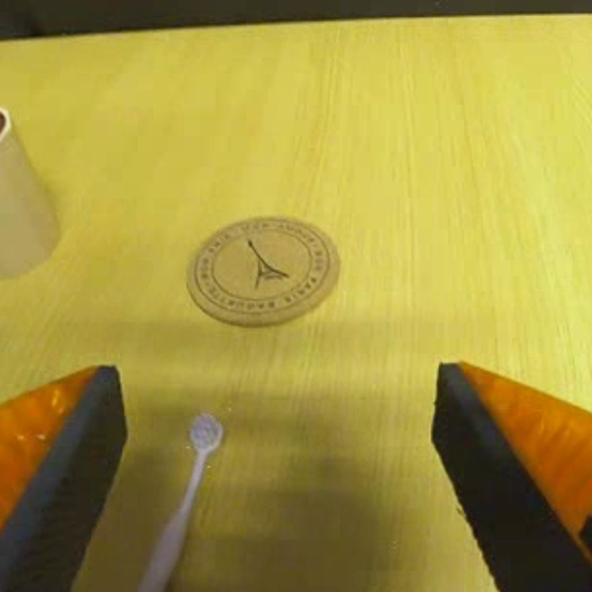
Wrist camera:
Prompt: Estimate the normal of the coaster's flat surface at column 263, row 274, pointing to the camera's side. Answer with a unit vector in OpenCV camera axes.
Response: x=-0.08, y=-0.59, z=-0.81

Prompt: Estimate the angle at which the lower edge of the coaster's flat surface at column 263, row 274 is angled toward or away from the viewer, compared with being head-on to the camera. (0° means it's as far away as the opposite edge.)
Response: 39 degrees toward

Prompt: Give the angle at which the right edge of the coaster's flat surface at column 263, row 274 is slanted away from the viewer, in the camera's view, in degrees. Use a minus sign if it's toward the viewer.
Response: -9

